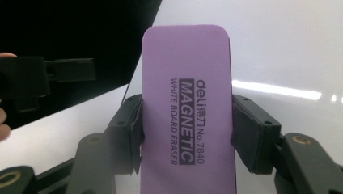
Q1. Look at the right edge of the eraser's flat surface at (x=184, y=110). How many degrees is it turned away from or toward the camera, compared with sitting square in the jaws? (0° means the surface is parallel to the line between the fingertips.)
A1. 1 degree toward.

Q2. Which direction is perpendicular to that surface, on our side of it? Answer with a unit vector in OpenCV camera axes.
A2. x=-0.01, y=-0.07, z=-1.00

